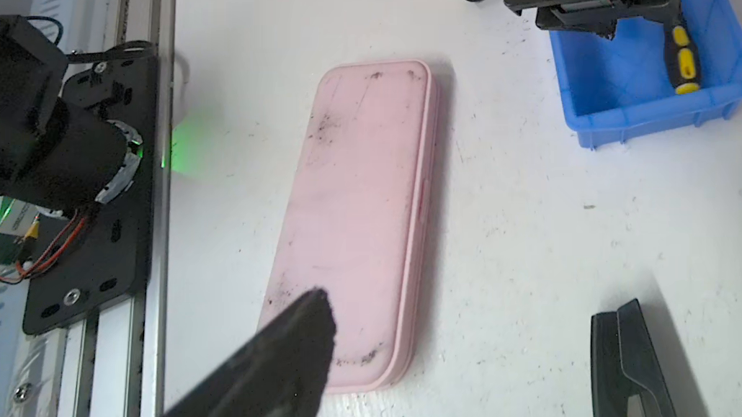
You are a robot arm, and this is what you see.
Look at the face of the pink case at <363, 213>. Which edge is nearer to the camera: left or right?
right
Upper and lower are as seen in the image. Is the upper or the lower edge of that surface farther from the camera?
upper
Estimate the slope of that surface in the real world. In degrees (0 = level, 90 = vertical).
1°
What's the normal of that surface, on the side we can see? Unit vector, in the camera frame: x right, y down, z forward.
(-0.41, -0.26, -0.88)
